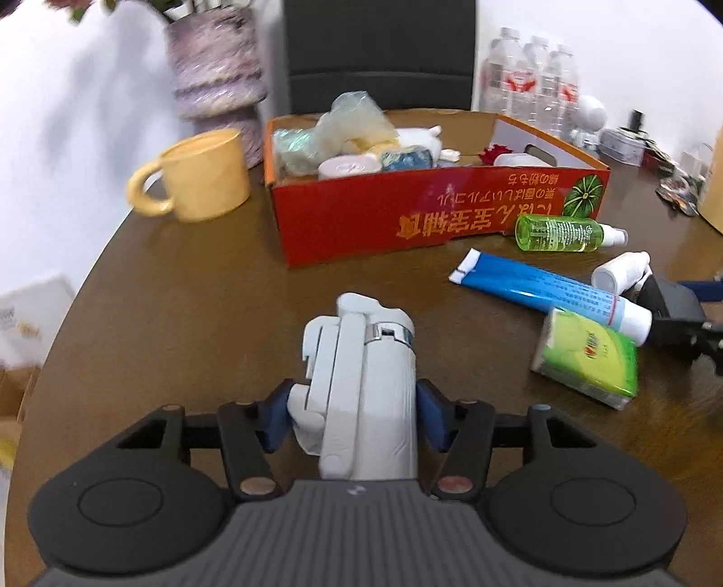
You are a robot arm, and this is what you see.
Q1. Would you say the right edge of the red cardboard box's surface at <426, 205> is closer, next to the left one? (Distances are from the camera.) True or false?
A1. False.

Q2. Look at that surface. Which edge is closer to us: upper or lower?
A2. Upper.

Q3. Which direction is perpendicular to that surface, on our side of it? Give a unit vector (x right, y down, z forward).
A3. x=0.25, y=0.69, z=-0.68

